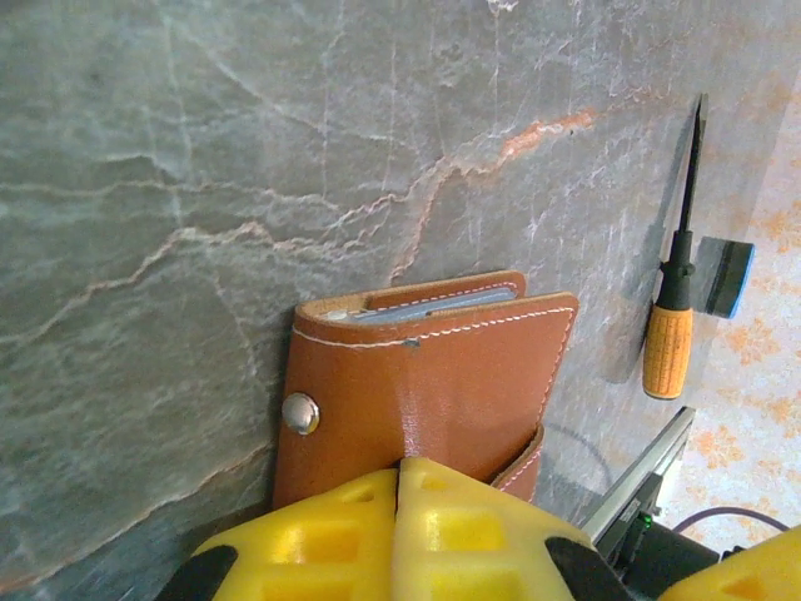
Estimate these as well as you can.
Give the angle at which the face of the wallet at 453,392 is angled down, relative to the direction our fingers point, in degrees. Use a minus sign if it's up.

1

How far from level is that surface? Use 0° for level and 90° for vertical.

6°

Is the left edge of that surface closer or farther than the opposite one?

Closer

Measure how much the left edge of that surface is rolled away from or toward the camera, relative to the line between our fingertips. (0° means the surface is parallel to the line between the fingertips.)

43° toward

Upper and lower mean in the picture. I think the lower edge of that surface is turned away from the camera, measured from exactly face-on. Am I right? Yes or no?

Yes

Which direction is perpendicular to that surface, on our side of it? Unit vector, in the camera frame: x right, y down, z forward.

x=0.68, y=0.31, z=-0.66

